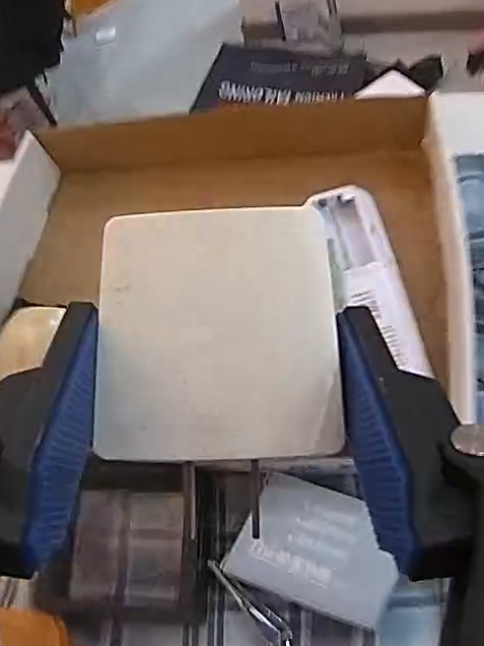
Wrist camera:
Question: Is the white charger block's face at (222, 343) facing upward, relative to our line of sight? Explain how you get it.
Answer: Normal (right, down, forward): x=-0.08, y=-0.20, z=-0.98
Result: Yes

